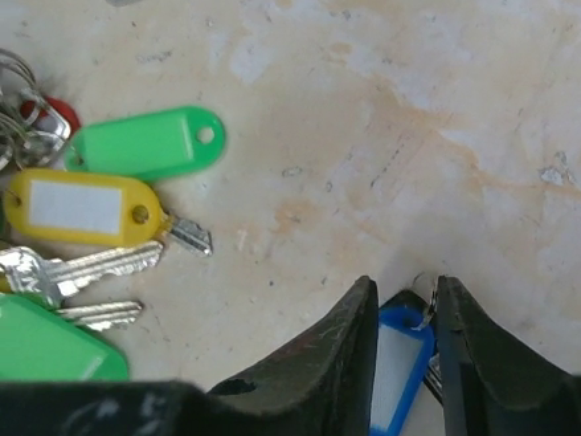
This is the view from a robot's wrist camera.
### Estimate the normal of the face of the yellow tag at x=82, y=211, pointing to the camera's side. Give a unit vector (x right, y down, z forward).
[-0.22, -0.05, -0.98]

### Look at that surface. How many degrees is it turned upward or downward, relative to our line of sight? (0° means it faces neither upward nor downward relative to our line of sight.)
4° up

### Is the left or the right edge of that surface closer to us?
right

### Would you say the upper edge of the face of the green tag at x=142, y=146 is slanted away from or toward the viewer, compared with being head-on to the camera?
away

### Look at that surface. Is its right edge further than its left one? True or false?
false

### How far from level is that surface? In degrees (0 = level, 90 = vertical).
5°

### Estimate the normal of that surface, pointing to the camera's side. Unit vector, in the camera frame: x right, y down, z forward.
[-0.13, -0.11, -0.99]

